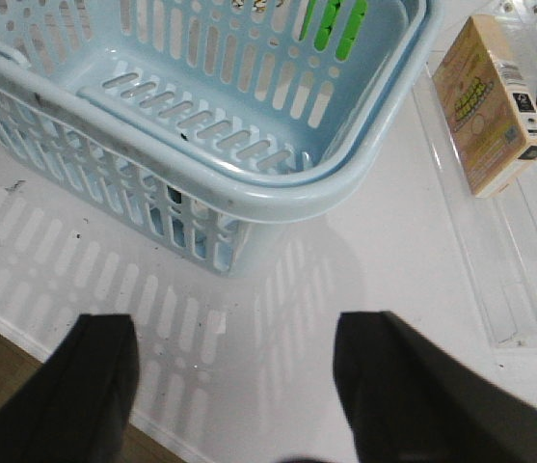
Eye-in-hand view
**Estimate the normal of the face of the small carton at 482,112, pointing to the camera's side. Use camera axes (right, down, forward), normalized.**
(-0.98, -0.01, -0.20)

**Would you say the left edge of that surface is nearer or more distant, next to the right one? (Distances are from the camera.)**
more distant

